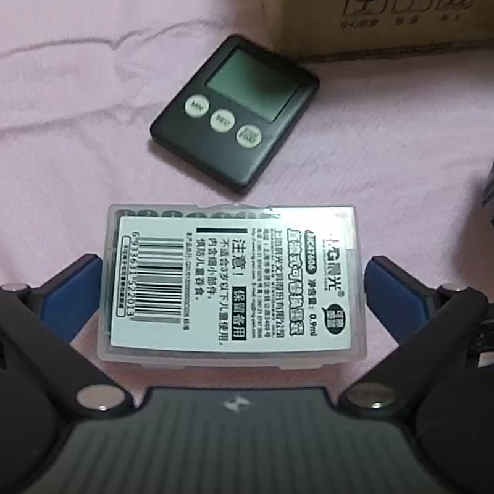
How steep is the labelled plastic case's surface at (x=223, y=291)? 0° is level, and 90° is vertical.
0 deg
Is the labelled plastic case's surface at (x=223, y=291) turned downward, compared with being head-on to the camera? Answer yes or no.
No
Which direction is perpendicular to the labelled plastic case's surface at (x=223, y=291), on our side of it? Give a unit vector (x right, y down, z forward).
[0.02, -0.24, -0.97]
